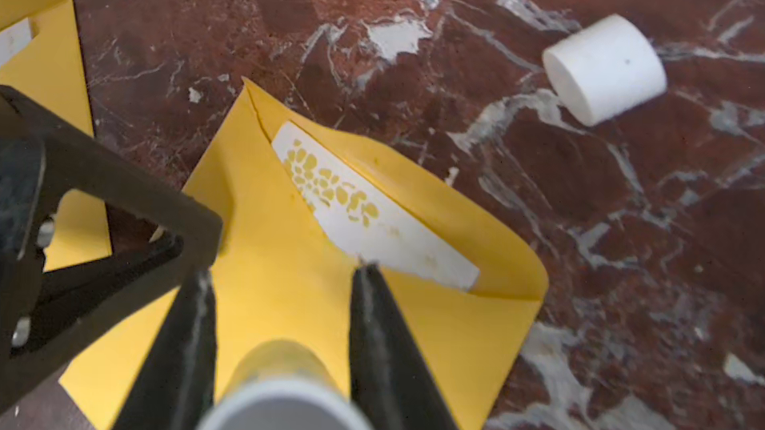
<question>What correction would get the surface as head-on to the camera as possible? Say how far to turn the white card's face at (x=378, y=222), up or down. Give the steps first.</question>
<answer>Normal (right, down, forward): (-0.12, 0.00, -0.99)
Result: Turn it up by 1 deg.</answer>
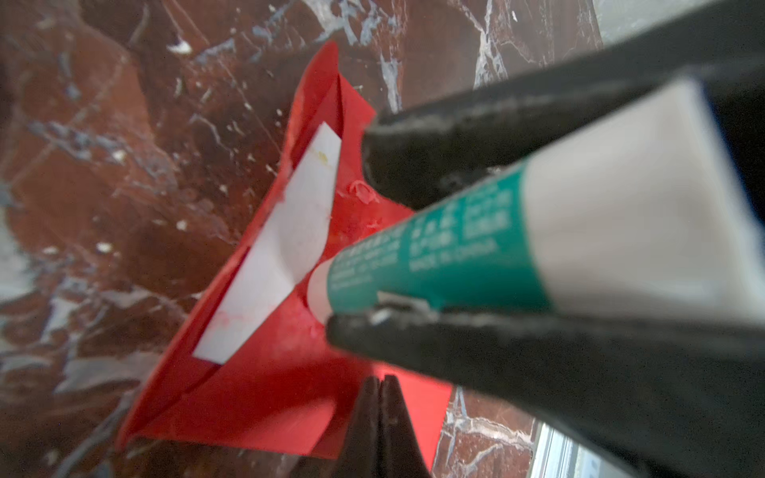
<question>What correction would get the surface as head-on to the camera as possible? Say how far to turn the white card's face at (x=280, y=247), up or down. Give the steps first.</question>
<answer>Normal (right, down, forward): (0.56, -0.03, -0.83)
Result: Turn it down by 1 deg.</answer>
